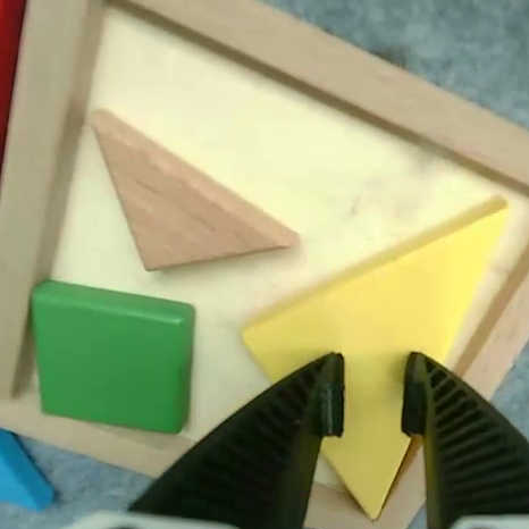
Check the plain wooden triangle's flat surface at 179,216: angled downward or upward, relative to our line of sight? Down.
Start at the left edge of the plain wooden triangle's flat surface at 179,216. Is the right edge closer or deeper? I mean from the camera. Closer.
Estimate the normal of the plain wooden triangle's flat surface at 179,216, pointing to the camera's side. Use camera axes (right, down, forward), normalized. x=-0.20, y=0.29, z=-0.93
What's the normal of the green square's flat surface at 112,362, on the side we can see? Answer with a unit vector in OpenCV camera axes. x=-0.21, y=0.37, z=-0.90
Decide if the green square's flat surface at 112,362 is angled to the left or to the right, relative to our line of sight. Left.
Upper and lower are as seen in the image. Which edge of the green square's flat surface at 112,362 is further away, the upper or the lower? Lower.
